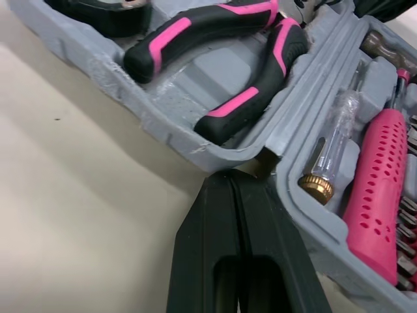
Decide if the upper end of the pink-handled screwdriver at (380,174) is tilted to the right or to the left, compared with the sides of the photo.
To the right

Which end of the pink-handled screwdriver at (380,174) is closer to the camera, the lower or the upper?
The lower end

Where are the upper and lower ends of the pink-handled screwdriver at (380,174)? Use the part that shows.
(399,70) and (361,274)

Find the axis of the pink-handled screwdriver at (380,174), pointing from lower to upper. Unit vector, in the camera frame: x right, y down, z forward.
(0.52, -0.63, 0.58)

